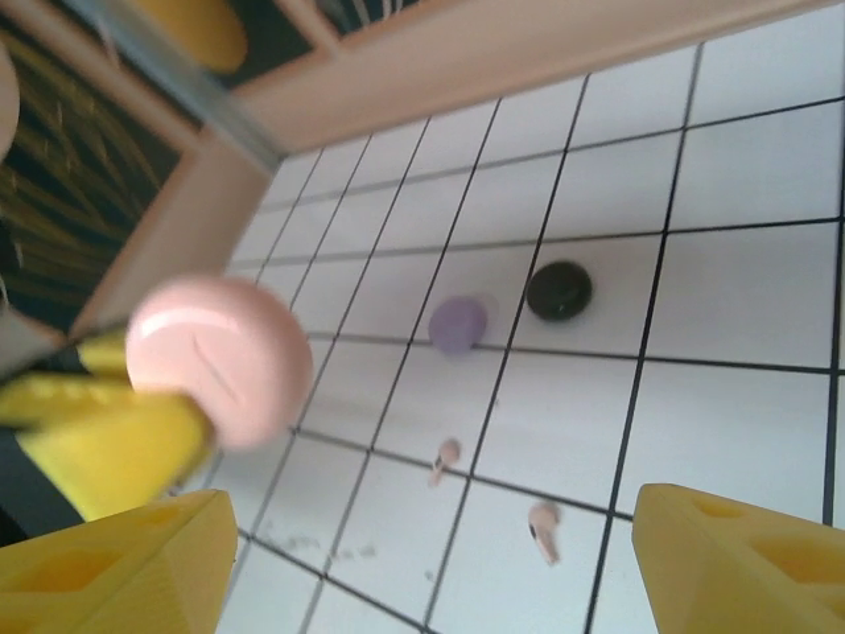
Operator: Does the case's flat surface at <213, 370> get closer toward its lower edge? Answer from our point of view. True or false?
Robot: false
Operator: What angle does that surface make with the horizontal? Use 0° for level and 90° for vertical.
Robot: 55 degrees
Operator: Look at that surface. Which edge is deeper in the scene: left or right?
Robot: left
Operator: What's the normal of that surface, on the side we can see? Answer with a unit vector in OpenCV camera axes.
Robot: [-0.18, 0.31, -0.93]
